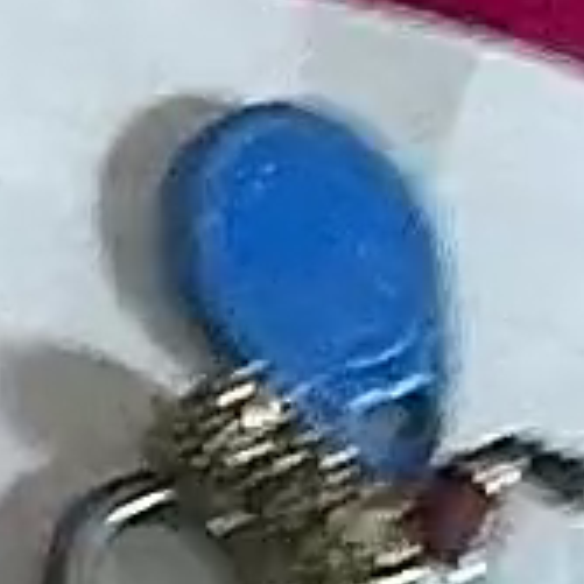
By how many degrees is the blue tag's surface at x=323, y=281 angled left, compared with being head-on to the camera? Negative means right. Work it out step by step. Normal (right, down, forward): [0.47, -0.42, -0.78]
Result: -32
